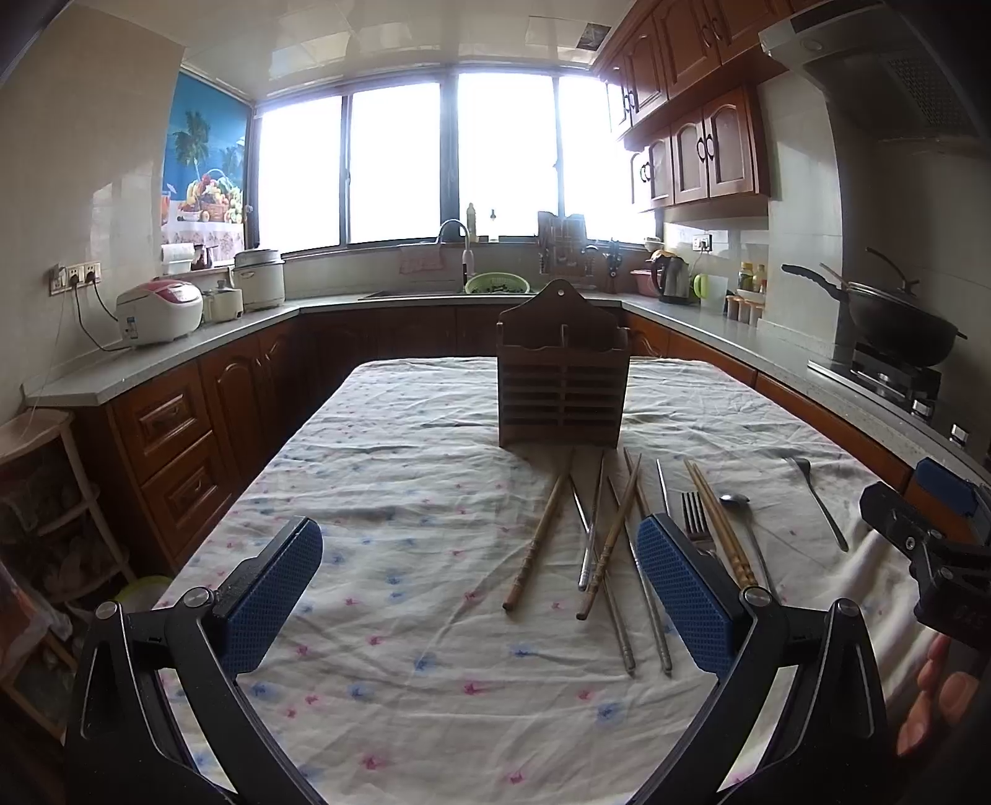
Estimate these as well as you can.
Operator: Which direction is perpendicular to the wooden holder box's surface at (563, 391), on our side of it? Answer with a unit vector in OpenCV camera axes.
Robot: (-0.03, 0.37, -0.93)
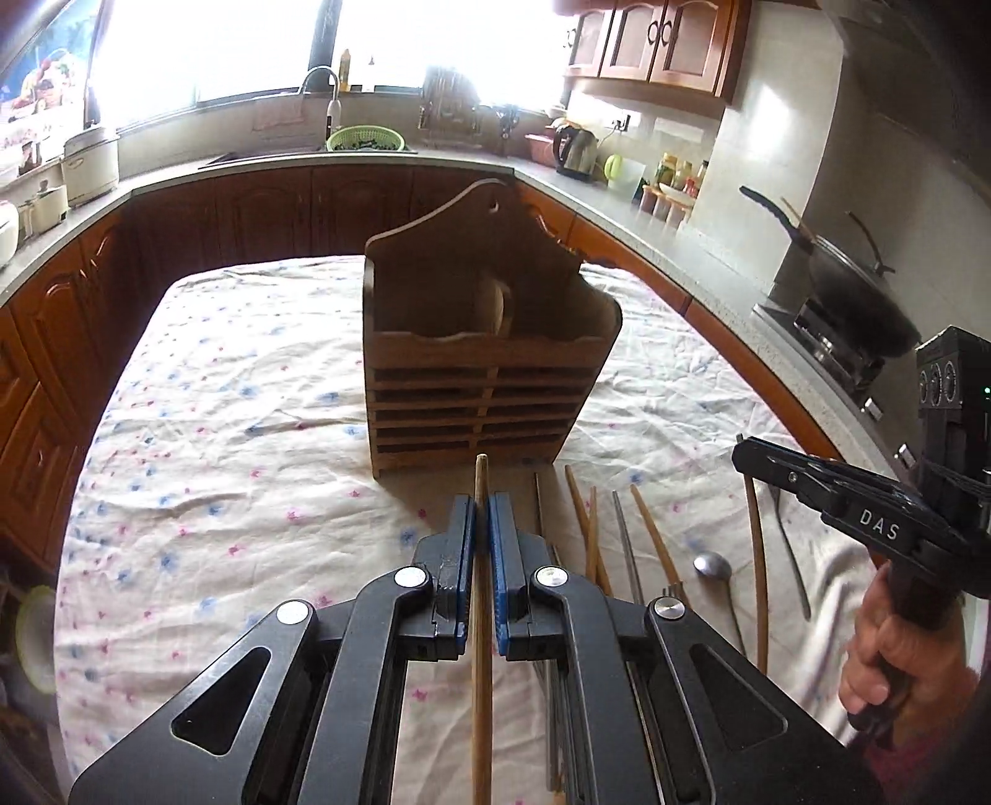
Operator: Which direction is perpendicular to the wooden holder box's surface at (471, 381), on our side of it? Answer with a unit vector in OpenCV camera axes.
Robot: (0.26, 0.70, -0.67)
